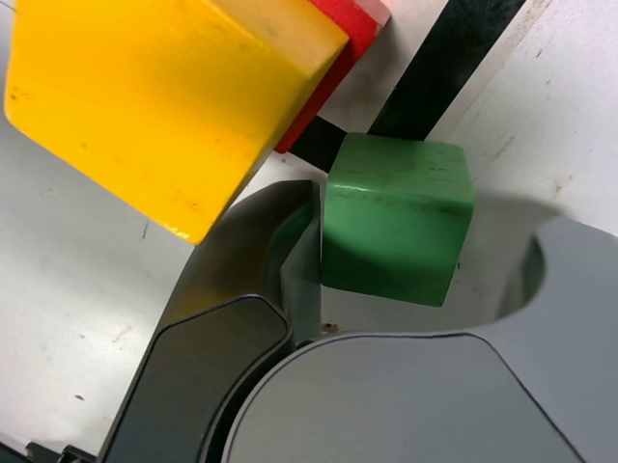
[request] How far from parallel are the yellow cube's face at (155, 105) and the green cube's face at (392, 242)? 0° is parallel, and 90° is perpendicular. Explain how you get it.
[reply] Normal (right, down, forward): [-0.21, 0.53, -0.82]
Other normal: [-0.23, 0.49, -0.84]
Result: 3°
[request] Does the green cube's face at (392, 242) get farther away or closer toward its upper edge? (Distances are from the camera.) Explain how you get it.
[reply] Normal (right, down, forward): [-0.23, 0.49, -0.84]
Result: closer
